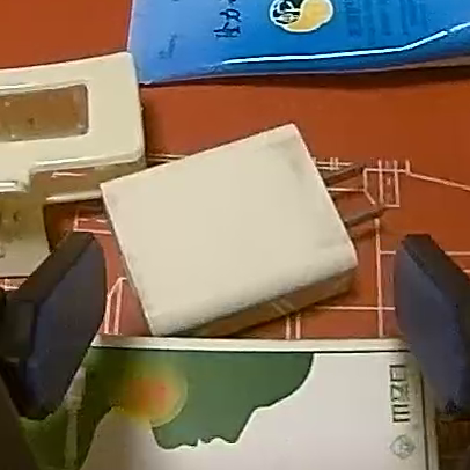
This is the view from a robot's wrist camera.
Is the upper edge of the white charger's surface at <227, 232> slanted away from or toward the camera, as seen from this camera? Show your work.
Normal (right, down, forward): [0.05, -0.34, -0.94]
Result: away
